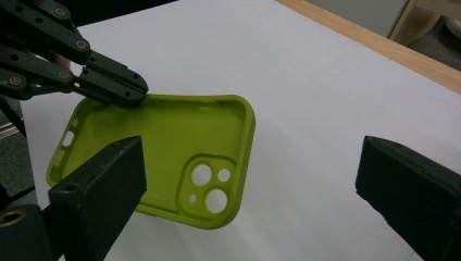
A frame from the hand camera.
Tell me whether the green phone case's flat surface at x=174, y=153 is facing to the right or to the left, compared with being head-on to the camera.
Left.
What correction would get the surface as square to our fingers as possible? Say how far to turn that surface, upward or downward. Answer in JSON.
{"turn": "down", "degrees": 39}
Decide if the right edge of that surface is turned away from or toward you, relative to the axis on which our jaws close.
Toward.
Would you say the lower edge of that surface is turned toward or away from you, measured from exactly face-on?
Toward.
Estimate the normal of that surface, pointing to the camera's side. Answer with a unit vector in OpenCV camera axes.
x=-0.34, y=-0.34, z=-0.87
